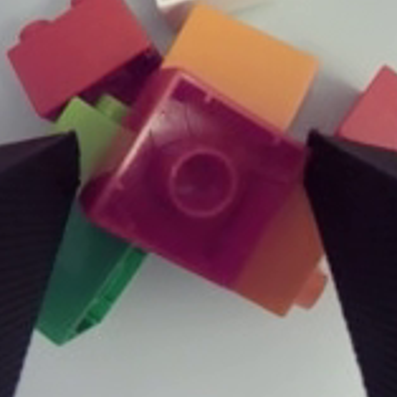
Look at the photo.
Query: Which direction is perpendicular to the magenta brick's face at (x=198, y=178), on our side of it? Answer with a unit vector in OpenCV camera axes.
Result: x=0.19, y=0.06, z=-0.98
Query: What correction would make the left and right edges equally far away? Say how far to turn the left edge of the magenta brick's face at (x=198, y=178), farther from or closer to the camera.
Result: Turn it farther from the camera by 11°.
